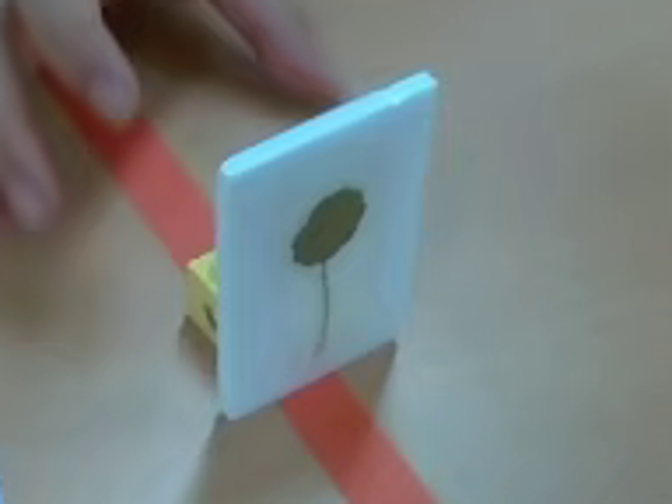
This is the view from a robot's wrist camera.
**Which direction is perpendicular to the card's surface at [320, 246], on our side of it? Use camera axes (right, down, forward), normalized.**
[0.61, 0.58, -0.54]

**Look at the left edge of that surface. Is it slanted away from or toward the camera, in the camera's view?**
Toward.

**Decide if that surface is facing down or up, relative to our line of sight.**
Down.

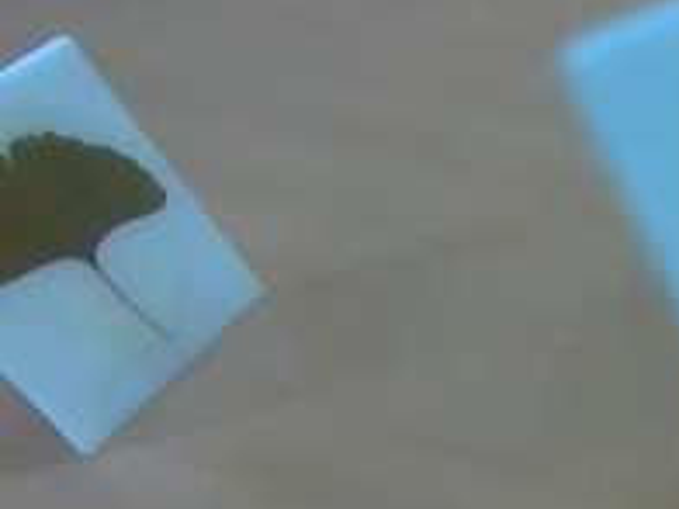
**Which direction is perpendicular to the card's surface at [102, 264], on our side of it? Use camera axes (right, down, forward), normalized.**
[0.65, 0.16, -0.74]

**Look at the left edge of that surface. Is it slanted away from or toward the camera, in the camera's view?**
Toward.

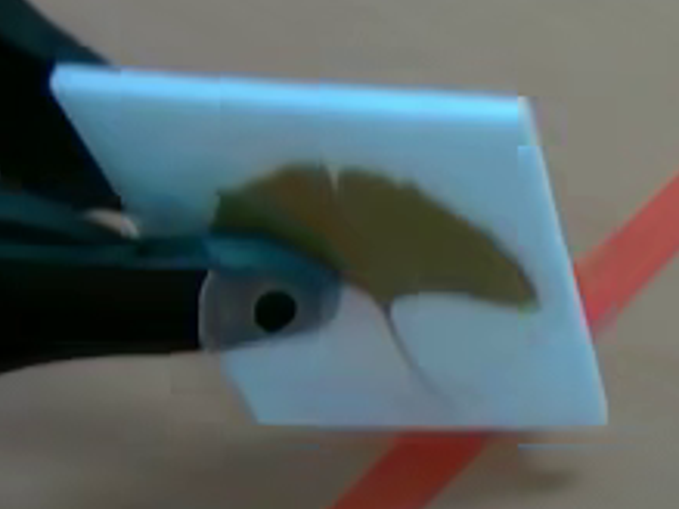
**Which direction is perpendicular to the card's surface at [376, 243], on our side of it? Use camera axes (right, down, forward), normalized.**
[-0.23, 0.67, -0.71]

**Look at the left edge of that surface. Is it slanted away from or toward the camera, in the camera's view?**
Away.

